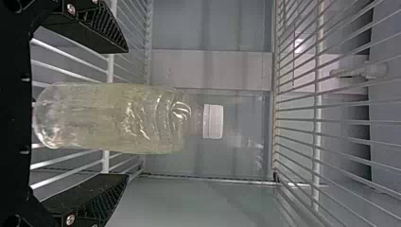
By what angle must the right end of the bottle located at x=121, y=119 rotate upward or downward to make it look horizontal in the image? Turn it up by 2°.
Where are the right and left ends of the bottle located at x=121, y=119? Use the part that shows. x=190, y=121 and x=33, y=116
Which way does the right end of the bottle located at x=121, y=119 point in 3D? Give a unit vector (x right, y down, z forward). [1.00, 0.04, -0.05]
